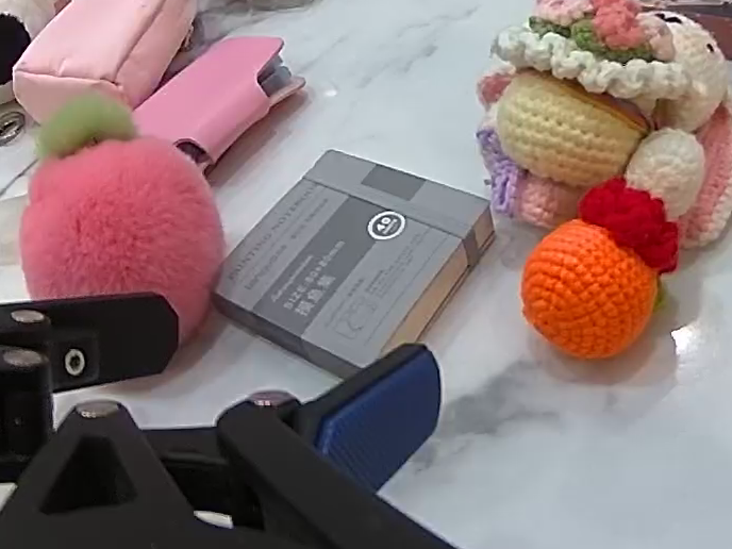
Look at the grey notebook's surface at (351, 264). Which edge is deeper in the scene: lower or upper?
upper

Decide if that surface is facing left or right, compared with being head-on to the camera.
left

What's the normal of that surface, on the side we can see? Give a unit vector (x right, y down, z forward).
(-0.27, -0.65, -0.71)

